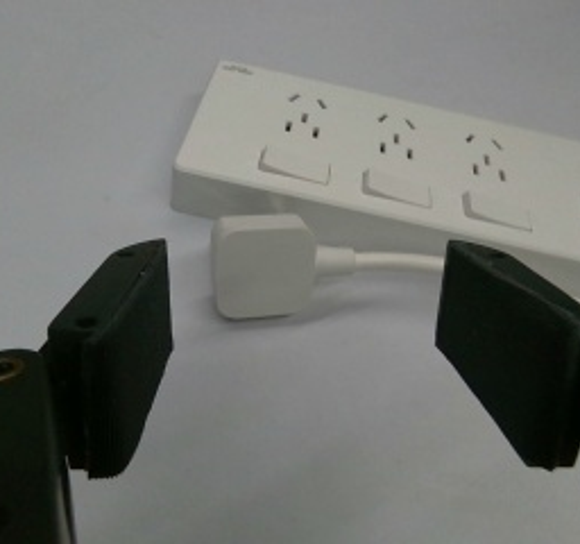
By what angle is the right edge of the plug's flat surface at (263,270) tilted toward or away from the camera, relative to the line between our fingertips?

Away by 11°.

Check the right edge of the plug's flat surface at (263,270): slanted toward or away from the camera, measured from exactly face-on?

Away.

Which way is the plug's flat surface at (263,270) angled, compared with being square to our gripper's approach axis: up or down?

Down.

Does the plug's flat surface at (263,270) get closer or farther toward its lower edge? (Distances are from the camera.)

Farther.

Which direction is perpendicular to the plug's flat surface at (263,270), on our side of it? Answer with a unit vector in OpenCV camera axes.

x=0.22, y=0.45, z=-0.87

